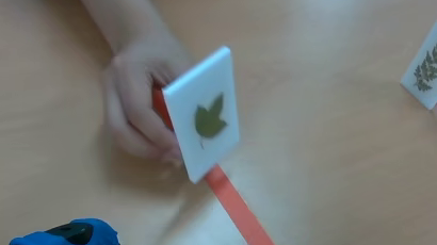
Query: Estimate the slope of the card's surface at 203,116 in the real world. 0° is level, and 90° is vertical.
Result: 79 deg
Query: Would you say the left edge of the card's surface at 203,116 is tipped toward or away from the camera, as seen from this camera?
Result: toward
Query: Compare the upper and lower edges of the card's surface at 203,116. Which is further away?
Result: lower
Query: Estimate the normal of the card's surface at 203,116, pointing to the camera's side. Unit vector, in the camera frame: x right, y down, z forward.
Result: (0.74, 0.38, -0.55)
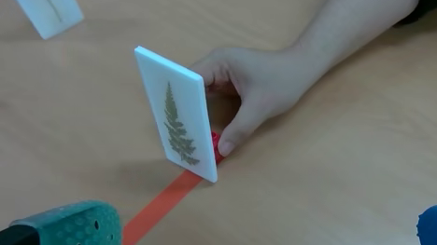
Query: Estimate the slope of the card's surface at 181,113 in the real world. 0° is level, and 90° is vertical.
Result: 85 deg
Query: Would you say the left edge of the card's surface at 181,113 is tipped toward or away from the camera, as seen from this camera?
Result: away
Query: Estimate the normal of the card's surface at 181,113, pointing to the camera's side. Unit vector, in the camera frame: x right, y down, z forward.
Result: (-0.60, 0.56, -0.58)
